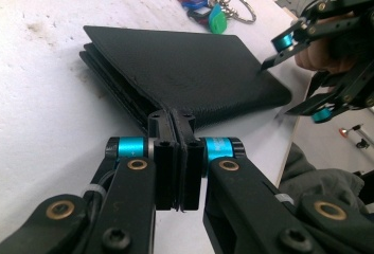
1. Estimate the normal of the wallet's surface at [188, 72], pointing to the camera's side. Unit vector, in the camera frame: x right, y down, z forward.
(0.50, -0.58, -0.64)
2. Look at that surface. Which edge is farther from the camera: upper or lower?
The upper edge
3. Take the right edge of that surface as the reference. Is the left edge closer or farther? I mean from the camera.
Closer
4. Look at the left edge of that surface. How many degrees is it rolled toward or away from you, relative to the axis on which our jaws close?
23 deg toward me
